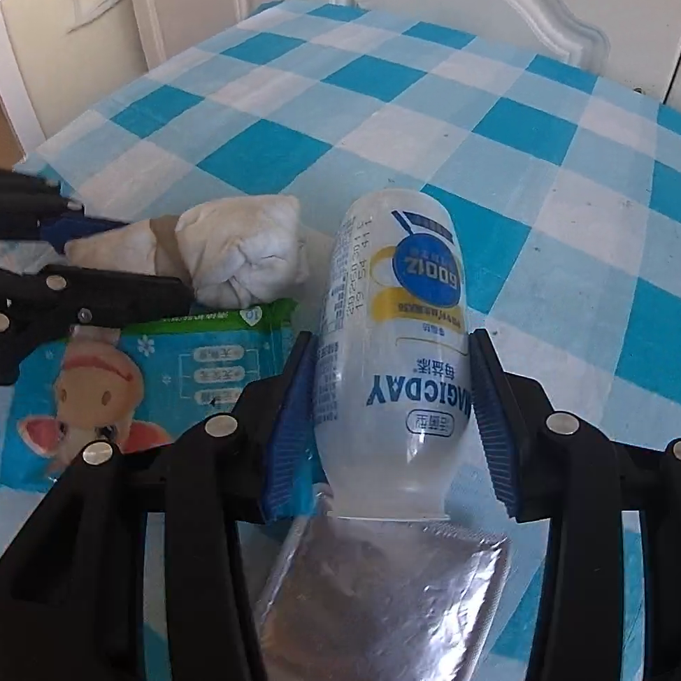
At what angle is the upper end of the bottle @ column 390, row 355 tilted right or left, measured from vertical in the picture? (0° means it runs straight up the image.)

3° right.

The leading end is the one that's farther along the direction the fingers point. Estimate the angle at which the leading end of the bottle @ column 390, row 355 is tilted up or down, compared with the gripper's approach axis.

40° up.

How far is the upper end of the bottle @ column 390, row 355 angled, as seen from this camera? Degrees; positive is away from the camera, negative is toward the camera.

23

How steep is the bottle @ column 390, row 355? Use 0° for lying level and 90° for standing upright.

7°.

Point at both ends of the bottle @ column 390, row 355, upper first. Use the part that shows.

column 398, row 189 and column 381, row 519

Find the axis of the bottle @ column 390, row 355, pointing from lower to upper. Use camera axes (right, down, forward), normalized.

[0.10, -0.93, 0.35]

